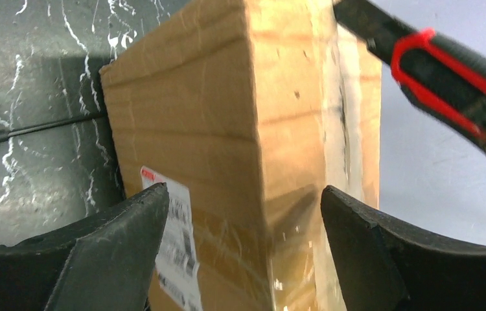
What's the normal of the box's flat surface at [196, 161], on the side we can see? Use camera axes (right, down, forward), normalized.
[-0.73, 0.22, -0.64]
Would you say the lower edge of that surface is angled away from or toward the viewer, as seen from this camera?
away
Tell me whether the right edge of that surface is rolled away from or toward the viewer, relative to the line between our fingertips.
toward
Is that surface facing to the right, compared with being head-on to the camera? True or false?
false
